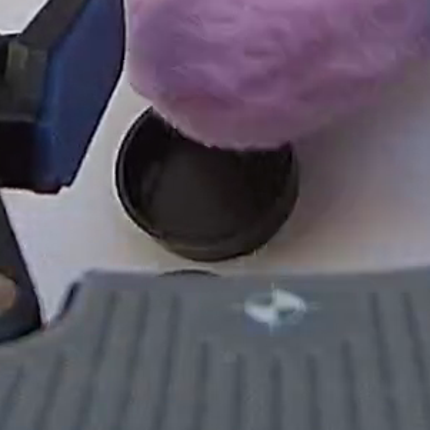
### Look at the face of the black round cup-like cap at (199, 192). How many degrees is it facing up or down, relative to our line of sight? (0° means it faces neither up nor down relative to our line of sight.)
20 degrees up

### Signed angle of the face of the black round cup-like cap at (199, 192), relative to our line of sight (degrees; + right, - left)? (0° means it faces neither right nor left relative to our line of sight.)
-18

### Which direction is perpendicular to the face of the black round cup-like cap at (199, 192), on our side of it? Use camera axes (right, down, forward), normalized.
x=-0.28, y=-0.31, z=-0.91

